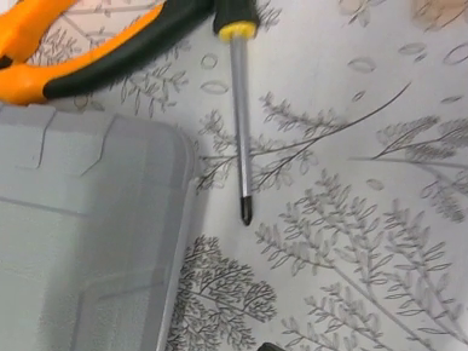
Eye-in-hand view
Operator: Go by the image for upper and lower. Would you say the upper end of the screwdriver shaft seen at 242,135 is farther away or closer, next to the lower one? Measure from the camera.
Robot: Farther away
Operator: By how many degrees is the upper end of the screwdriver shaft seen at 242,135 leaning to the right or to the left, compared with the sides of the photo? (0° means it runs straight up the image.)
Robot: 3° left
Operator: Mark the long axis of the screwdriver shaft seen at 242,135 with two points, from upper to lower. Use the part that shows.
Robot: 237,35 and 247,225
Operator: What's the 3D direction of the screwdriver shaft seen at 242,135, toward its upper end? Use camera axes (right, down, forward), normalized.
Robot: [-0.08, -0.98, 0.17]
